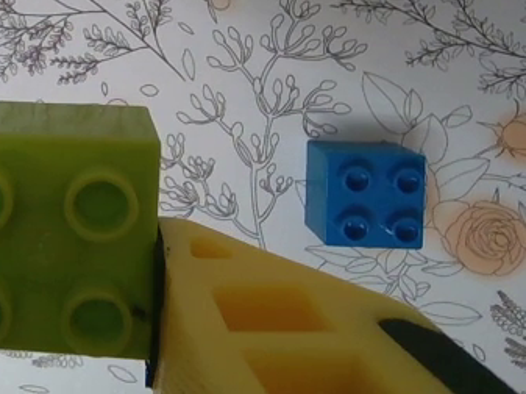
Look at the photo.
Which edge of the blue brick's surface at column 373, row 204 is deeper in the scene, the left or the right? Right
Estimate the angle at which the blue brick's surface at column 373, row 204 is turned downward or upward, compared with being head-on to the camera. Down by 15°
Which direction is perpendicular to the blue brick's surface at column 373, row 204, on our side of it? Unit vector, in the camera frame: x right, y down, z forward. x=0.15, y=0.24, z=-0.96
